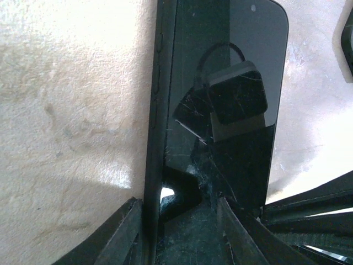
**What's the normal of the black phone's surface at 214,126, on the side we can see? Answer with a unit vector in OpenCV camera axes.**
[0.52, 0.10, -0.85]

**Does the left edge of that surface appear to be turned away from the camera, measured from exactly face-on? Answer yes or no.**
No

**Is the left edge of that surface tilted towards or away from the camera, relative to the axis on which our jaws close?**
Towards

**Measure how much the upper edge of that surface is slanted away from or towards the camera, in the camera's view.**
6 degrees towards

